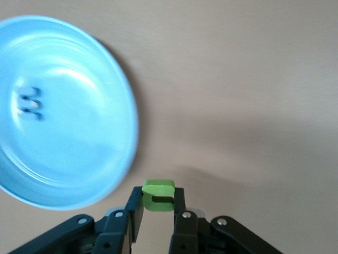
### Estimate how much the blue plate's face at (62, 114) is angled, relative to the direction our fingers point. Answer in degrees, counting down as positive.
6

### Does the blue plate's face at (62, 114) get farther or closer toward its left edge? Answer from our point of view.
farther

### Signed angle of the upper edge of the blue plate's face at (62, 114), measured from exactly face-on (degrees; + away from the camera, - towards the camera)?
-9

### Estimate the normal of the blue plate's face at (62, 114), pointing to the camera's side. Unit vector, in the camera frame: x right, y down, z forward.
x=-0.13, y=0.18, z=-0.98

